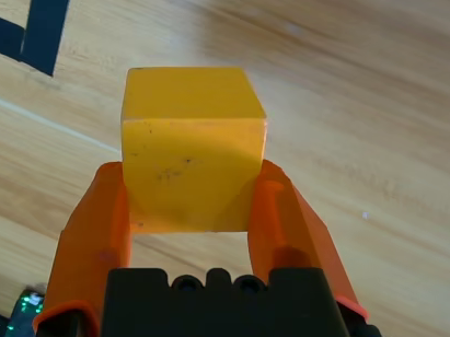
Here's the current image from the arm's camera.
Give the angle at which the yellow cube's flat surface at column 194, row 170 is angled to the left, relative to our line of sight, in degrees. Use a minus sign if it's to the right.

-4

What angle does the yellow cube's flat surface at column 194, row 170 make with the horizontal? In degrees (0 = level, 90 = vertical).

13 deg

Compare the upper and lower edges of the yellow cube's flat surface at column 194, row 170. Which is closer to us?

The upper edge

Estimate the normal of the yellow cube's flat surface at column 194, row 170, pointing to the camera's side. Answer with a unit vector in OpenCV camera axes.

[0.12, 0.56, -0.82]

